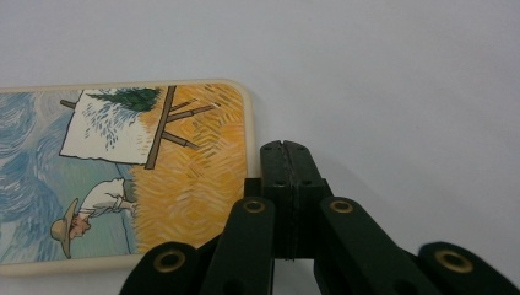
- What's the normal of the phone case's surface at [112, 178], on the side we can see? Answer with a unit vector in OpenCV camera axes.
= x=0.05, y=-0.42, z=-0.90
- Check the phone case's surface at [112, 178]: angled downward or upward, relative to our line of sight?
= up
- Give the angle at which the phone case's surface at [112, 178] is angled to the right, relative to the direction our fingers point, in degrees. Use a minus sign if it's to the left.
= 3
